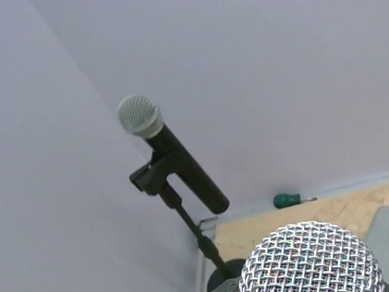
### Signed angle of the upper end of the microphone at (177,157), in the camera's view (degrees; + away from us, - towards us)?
-38

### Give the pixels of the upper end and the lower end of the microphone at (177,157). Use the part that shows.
(124,98) and (224,211)

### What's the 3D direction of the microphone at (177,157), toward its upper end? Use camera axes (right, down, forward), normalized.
x=-0.49, y=-0.64, z=-0.60

